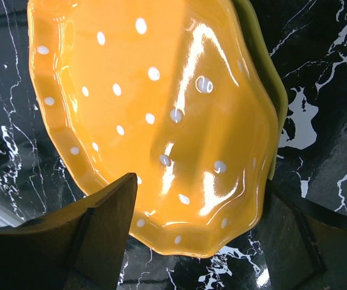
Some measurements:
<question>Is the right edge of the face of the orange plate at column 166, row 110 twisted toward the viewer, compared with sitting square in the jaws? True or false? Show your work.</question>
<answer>Normal (right, down, forward): (-0.59, 0.38, -0.72)
Line between the fingertips: (1.00, -0.01, -0.10)
Result: true</answer>
